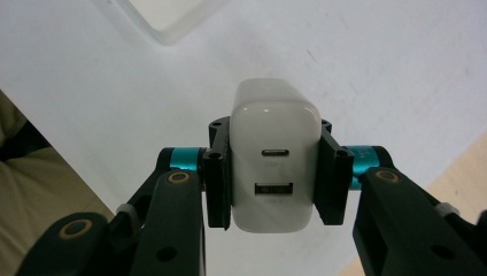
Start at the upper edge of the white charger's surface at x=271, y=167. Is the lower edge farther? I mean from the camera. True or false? true
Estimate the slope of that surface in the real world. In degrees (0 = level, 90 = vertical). 19 degrees
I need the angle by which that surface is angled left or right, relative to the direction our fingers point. 2 degrees right
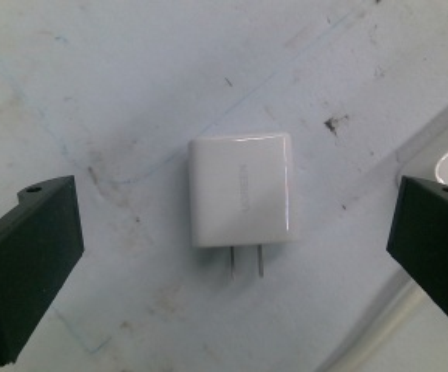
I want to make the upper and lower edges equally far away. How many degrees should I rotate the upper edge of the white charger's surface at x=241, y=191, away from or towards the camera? turn it 4 degrees towards the camera
